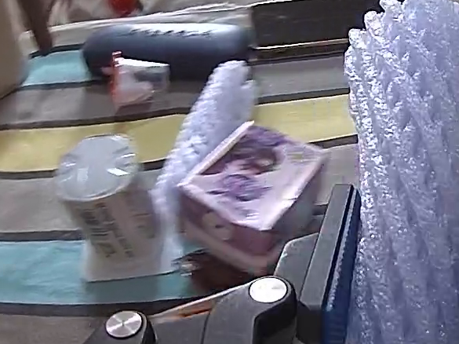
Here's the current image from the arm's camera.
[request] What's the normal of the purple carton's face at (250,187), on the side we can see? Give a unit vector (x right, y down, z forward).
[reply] [0.05, -0.73, -0.69]
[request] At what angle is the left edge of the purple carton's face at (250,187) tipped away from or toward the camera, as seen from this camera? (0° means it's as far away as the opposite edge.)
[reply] 6 deg toward
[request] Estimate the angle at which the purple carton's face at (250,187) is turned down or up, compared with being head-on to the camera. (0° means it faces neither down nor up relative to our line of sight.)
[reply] 45 deg up
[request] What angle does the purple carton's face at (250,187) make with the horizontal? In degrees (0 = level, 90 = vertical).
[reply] 14 deg
